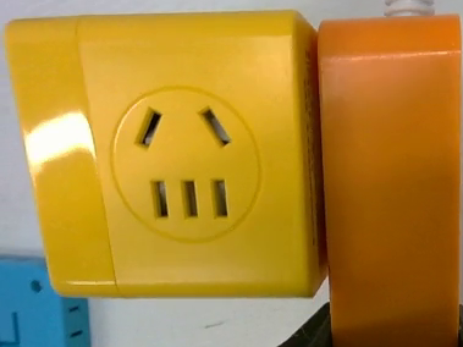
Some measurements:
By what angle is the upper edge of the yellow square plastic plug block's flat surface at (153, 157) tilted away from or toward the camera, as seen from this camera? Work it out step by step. Normal (right, down, forward): x=-0.34, y=0.05, z=-0.94
Result: Toward the camera by 2 degrees.
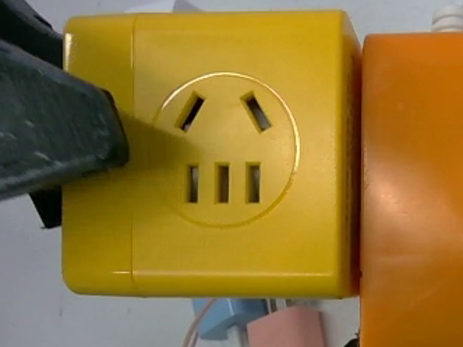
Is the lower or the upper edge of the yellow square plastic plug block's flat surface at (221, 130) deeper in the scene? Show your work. Normal (right, down, forward): x=-0.35, y=-0.17, z=-0.92
Result: The upper edge.
